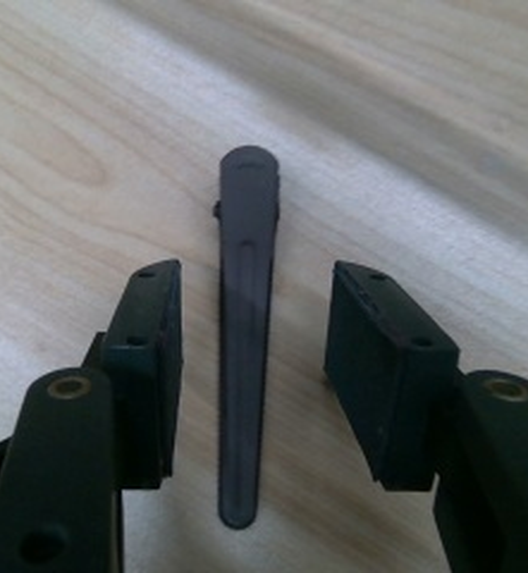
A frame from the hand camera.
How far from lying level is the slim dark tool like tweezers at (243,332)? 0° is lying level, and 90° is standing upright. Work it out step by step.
Ends: upper (249,146); lower (237,528)
Axis, lower to upper (right, down, forward): (0.03, -1.00, 0.06)
Up: (0.02, -0.14, -0.99)
Result: 5 degrees
